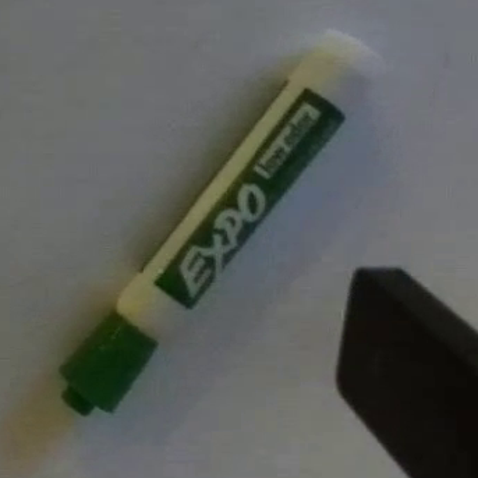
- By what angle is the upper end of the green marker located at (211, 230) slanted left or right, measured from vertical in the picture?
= Right by 39 degrees
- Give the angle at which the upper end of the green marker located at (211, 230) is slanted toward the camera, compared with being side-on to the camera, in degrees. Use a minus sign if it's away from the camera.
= -2
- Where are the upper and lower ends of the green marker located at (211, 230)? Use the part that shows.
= (361, 43) and (71, 407)
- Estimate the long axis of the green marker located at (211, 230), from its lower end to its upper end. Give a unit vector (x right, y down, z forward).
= (0.61, -0.79, 0.04)
